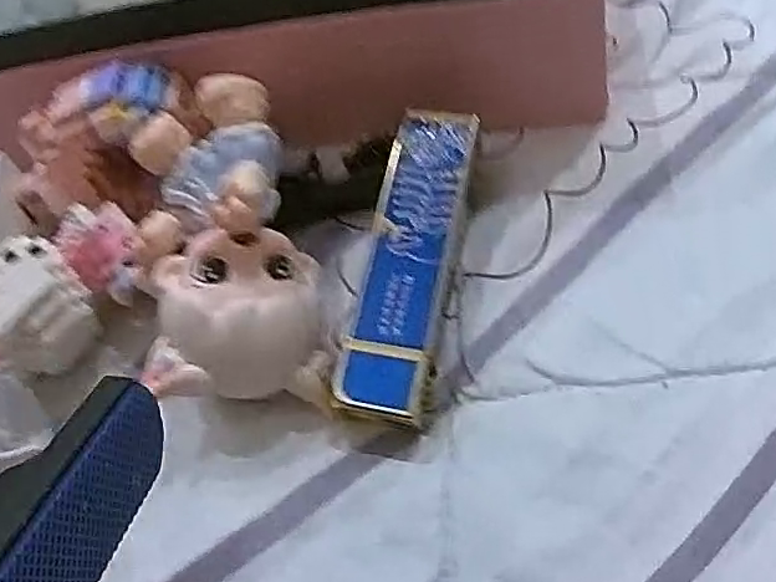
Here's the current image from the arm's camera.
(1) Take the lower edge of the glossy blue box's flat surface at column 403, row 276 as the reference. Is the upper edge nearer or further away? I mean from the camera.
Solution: further away
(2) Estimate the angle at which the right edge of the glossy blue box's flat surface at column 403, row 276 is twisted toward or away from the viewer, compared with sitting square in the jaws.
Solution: 2° toward the viewer
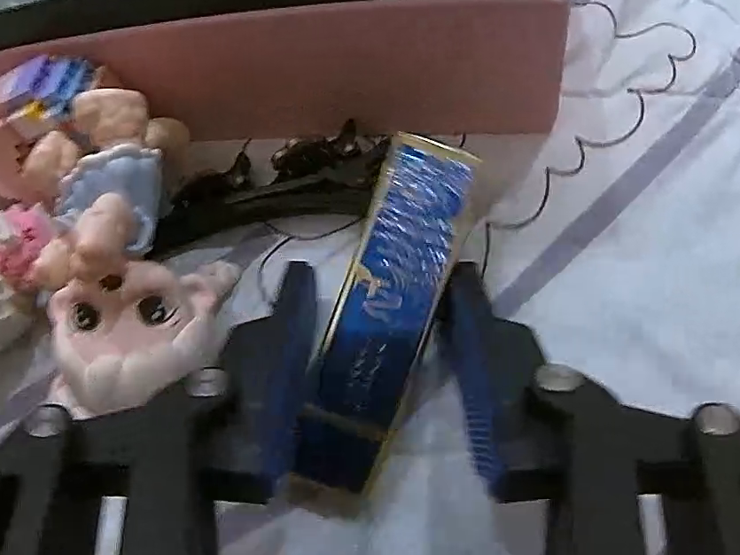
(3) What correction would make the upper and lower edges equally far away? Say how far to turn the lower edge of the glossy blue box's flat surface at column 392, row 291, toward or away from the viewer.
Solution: turn it 2° away from the viewer
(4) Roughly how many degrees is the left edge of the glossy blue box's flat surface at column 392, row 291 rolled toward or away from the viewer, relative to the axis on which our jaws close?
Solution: 4° toward the viewer
